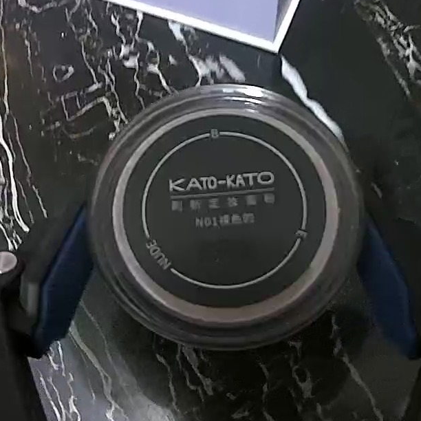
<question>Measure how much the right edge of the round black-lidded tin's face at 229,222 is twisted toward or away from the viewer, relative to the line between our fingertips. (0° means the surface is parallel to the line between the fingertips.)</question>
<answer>0 degrees.</answer>
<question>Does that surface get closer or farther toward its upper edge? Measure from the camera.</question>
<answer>Farther.</answer>
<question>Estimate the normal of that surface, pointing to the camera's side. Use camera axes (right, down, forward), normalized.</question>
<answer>x=-0.02, y=-0.18, z=-0.98</answer>
